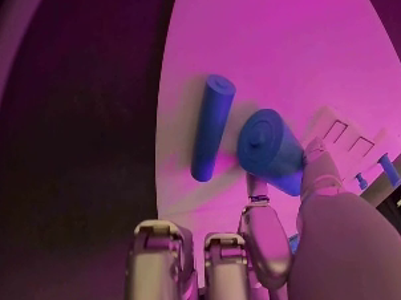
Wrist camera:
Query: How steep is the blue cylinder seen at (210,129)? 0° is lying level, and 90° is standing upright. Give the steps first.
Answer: Ends: upper (224,77); lower (199,181)
Axis, lower to upper (right, down, forward): [0.17, -0.74, -0.66]
Up: [0.19, 0.66, -0.73]
Result: 1°
